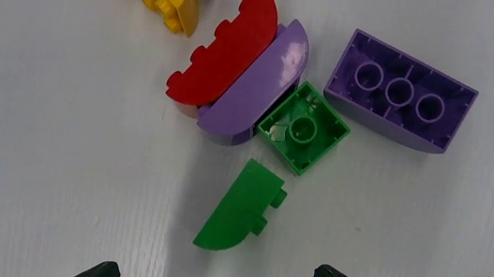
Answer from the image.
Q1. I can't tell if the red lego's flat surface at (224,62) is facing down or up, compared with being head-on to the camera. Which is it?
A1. Up

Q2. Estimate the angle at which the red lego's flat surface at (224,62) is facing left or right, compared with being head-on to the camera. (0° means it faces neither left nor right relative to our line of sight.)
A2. 6 degrees left

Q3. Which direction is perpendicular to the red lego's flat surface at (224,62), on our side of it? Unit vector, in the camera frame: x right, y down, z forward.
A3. (-0.03, -0.20, -0.98)

